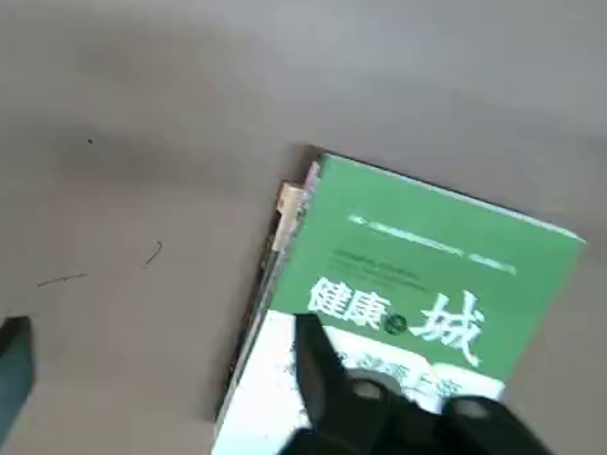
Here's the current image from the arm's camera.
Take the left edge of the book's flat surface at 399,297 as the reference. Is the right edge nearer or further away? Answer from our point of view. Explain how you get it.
Normal (right, down, forward): [0.13, 0.35, -0.93]
Result: Further away.
